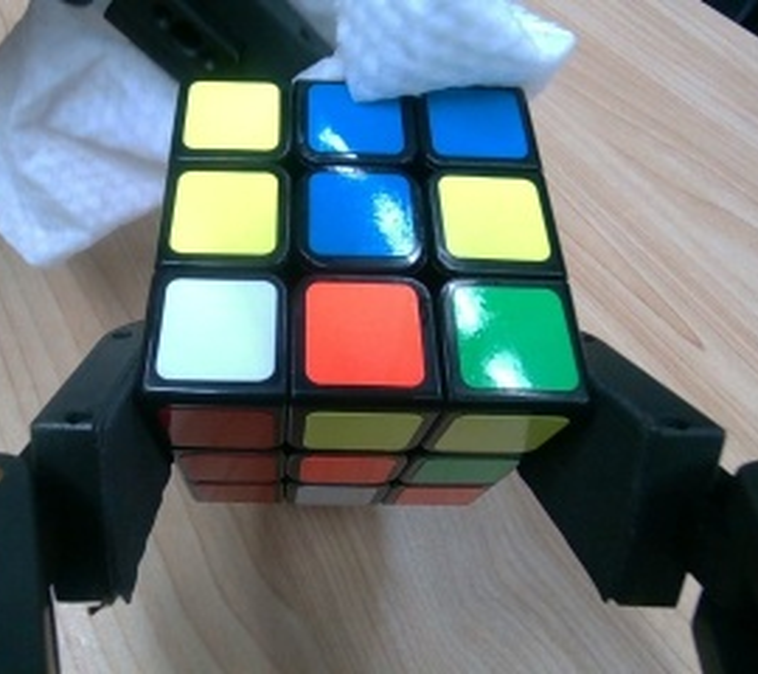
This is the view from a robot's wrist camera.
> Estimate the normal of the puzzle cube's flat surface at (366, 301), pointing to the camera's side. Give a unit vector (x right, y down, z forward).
(0.16, -0.36, -0.92)
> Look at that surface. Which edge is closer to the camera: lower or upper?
the lower edge
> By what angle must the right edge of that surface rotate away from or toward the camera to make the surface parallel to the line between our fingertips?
turn it toward the camera by 1 deg
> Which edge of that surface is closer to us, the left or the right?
the left edge
